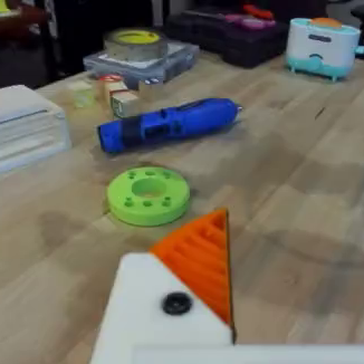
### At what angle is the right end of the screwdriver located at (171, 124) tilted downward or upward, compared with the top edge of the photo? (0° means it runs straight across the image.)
up by 13 degrees

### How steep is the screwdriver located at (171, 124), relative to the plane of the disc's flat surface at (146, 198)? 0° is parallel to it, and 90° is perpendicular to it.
4 degrees

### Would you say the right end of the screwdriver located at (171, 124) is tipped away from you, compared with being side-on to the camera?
yes

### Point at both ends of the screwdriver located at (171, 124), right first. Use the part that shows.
(240, 108) and (99, 141)

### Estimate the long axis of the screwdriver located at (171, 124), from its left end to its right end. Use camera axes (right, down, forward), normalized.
(0.92, -0.28, 0.28)

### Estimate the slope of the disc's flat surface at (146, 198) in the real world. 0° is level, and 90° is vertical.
2 degrees

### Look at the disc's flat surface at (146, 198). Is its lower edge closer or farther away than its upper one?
closer

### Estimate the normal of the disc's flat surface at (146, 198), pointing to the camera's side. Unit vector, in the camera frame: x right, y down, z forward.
(0.01, -0.81, -0.59)

